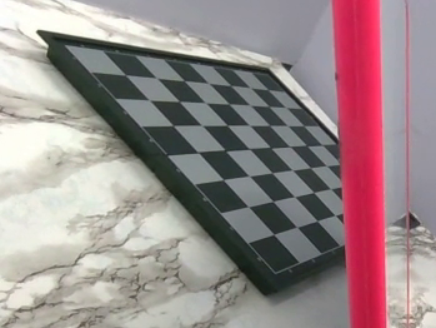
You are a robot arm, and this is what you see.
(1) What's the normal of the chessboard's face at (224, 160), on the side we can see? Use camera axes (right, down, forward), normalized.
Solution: [0.42, -0.75, -0.51]
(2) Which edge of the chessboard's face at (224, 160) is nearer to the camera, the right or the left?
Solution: Left.
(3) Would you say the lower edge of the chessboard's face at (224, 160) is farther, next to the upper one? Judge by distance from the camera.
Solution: No.
